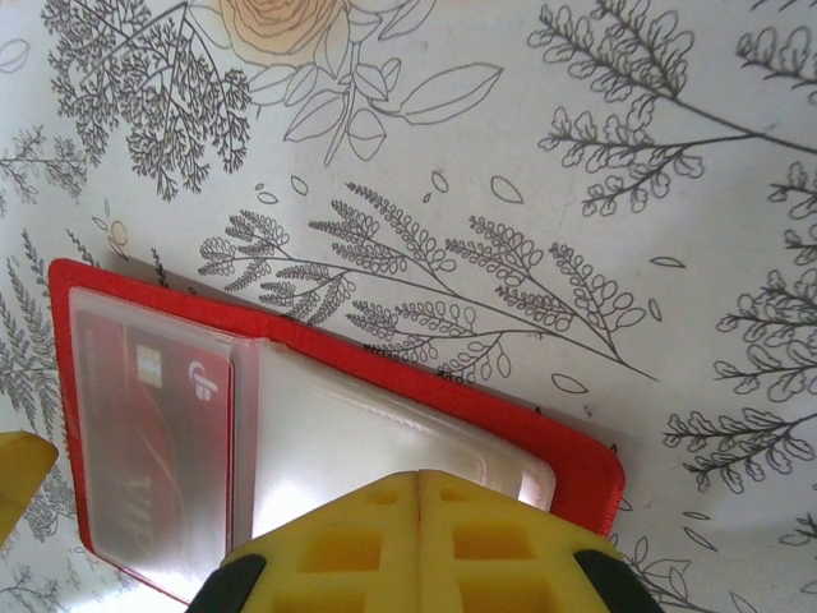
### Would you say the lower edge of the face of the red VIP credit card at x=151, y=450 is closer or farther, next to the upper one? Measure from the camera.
Farther

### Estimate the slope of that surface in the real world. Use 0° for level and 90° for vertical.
6°

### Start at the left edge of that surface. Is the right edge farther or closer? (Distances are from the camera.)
Closer

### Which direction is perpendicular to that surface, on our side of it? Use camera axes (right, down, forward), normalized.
[-0.39, 0.24, -0.89]

